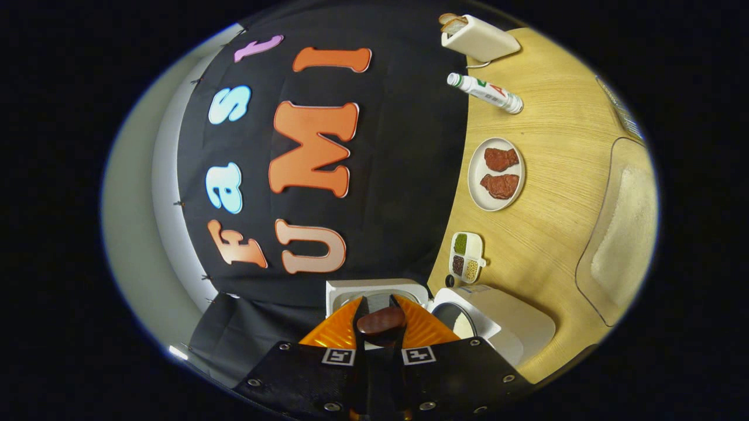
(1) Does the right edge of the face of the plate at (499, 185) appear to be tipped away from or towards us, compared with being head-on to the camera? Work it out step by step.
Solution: Normal (right, down, forward): x=-1.00, y=-0.04, z=-0.07
Result: towards
